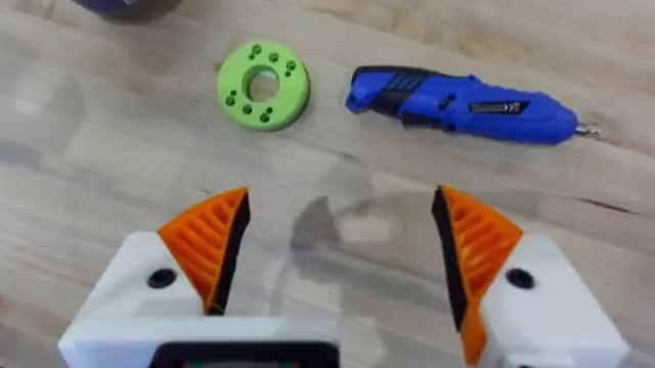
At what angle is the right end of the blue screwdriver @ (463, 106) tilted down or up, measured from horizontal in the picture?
12° down
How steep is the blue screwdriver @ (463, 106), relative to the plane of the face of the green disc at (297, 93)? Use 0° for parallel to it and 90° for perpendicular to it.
1°
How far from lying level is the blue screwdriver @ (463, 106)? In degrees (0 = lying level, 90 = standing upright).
1°
